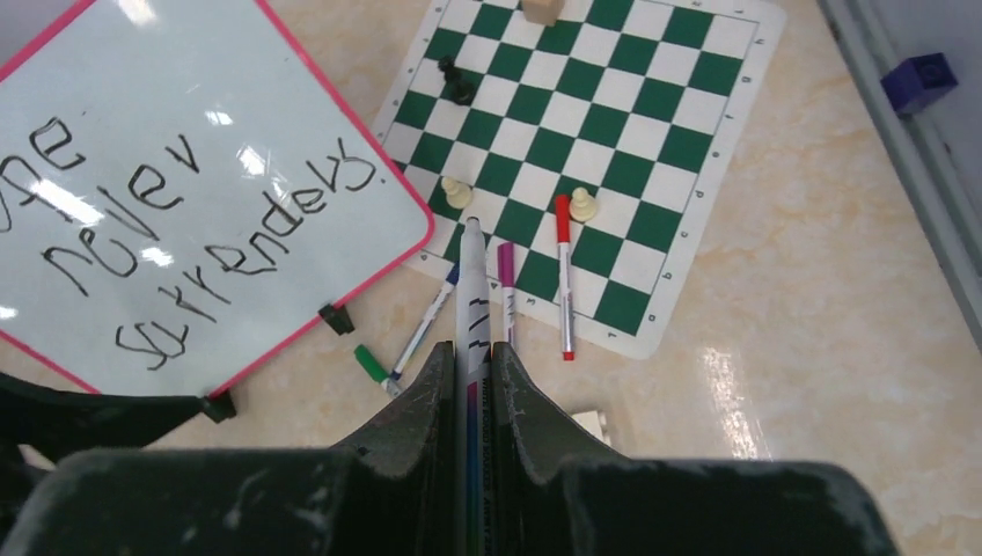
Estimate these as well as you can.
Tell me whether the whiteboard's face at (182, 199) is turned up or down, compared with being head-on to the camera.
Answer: Down.
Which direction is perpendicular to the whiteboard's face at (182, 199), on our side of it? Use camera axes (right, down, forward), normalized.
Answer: (0.19, 0.45, -0.87)
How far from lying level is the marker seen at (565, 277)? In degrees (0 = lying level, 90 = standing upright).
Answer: 2°.
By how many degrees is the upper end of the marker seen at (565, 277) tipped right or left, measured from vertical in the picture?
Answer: 2° left.
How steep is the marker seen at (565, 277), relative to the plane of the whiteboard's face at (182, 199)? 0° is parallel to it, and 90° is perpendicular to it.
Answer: 36°.
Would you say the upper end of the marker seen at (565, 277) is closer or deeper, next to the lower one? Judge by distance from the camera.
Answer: Deeper.
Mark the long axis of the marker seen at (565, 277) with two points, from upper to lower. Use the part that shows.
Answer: (561, 195) and (568, 360)
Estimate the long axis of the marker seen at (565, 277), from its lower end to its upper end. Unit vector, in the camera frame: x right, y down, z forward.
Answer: (-0.01, -0.99, 0.16)
